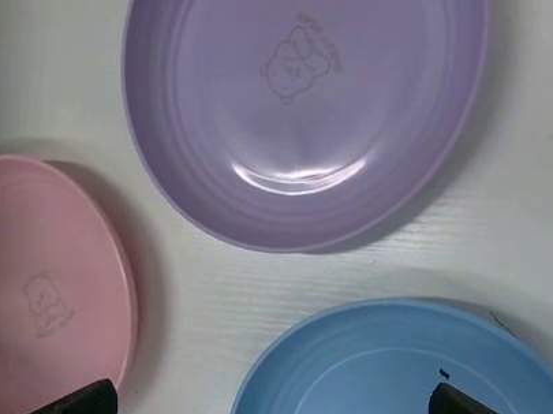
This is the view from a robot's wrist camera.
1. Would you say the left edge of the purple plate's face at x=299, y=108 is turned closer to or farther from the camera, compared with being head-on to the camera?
farther from the camera
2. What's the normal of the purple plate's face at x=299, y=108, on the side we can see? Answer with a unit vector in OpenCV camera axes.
[-0.42, -0.05, -0.91]
